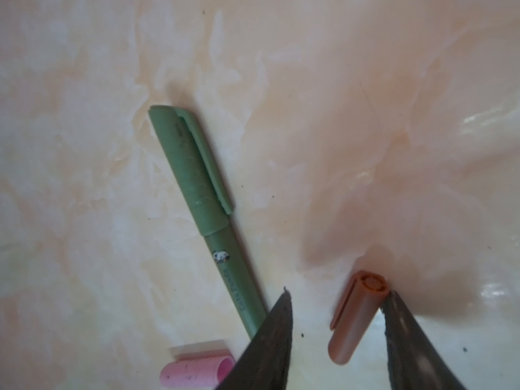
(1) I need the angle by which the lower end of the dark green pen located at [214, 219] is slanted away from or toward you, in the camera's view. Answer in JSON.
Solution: {"direction": "away", "degrees": 8}
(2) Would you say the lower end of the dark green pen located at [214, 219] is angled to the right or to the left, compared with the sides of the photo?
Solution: Right.
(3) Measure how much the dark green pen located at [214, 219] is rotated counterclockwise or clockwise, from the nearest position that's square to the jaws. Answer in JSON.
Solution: {"direction": "CCW", "degrees": 20}
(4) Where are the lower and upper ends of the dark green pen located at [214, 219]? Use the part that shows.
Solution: [260, 332] and [167, 102]
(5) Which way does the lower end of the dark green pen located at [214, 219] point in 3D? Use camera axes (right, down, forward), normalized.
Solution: x=0.36, y=0.93, z=0.10
